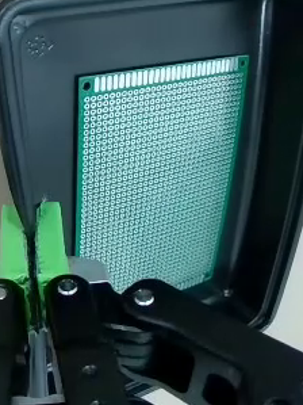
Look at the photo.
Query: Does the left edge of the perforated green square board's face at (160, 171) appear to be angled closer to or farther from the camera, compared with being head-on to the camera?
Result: Closer.
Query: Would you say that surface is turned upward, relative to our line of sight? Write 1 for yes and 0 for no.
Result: 0
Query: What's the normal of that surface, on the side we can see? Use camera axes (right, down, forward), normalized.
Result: x=0.49, y=0.50, z=-0.71
